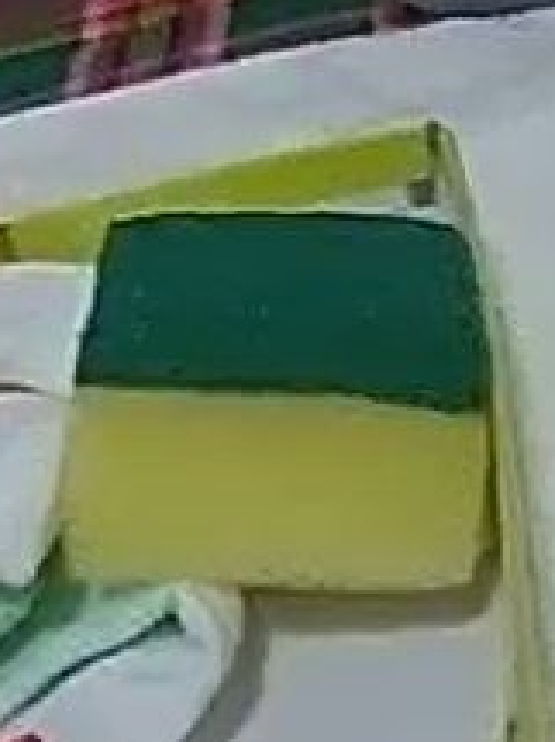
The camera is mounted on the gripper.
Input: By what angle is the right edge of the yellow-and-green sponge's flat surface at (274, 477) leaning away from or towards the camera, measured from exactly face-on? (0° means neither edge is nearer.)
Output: 1° towards.
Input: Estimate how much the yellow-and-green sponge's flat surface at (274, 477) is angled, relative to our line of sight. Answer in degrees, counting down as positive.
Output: 19
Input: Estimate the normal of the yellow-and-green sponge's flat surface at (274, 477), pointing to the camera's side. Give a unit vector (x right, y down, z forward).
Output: x=-0.02, y=0.28, z=-0.96
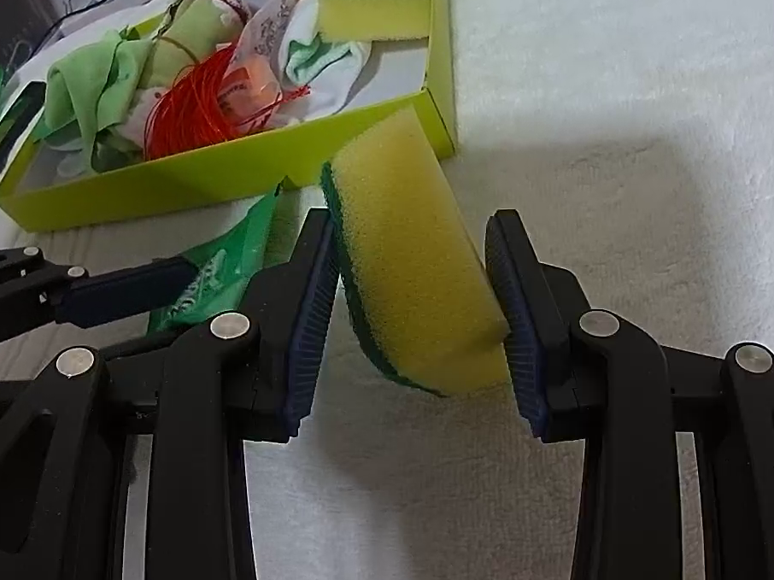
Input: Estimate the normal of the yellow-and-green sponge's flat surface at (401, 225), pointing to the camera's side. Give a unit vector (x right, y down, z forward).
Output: x=-0.40, y=-0.37, z=-0.84
